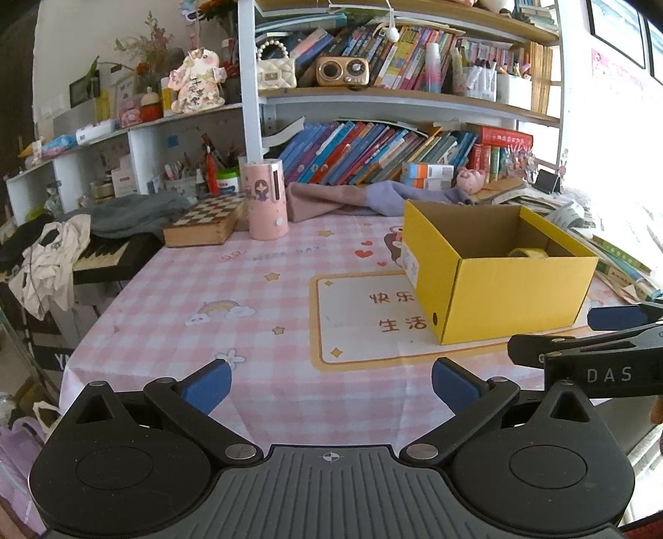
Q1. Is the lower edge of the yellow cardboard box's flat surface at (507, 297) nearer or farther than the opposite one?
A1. Farther.

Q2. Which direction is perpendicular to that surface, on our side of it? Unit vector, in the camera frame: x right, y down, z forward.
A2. [0.05, 0.49, -0.87]

